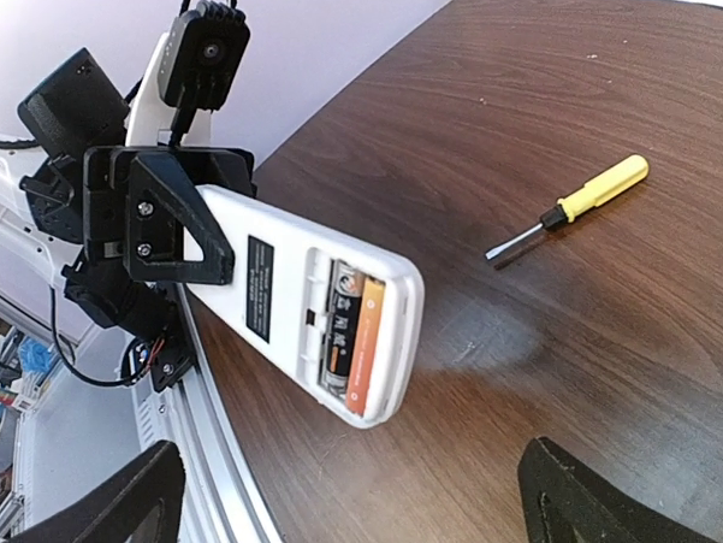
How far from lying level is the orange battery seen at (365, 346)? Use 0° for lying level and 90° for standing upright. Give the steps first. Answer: Ends: upper (376, 278); lower (353, 413)
Axis, lower to upper (right, down, forward): x=0.14, y=-0.94, z=-0.30
Up: x=-0.49, y=-0.53, z=-0.69
Result: 40°
